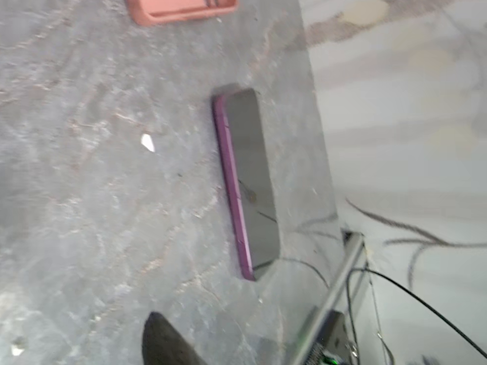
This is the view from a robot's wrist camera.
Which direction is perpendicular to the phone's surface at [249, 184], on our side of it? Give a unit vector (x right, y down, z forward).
[0.93, -0.02, -0.37]
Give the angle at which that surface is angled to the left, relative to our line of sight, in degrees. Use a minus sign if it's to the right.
-69
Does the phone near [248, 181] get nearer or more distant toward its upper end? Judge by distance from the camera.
nearer
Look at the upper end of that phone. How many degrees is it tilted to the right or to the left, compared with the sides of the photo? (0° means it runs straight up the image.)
to the left by 9°
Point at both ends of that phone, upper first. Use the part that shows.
[235, 90] and [263, 280]
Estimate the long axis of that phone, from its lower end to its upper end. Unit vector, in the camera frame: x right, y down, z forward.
[-0.10, -0.97, -0.21]
